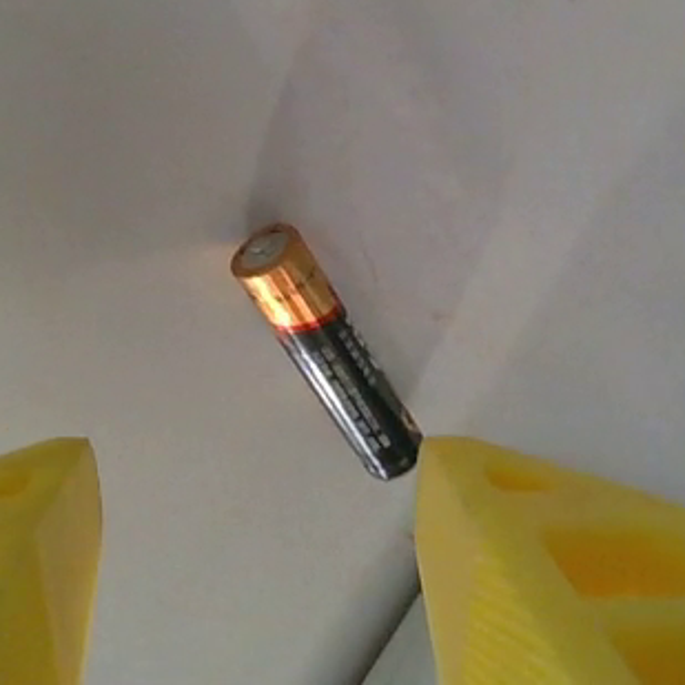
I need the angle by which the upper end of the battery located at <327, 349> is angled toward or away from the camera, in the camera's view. toward by 40°
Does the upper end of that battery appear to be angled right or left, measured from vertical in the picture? left
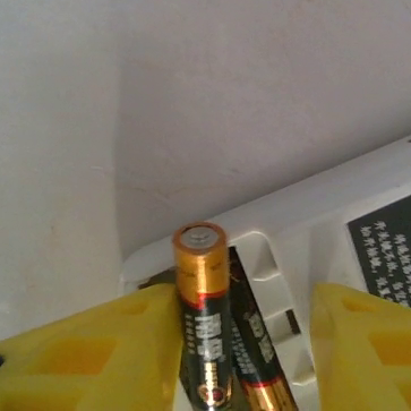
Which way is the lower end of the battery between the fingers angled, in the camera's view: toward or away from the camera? away
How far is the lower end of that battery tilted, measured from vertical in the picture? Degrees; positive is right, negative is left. 5
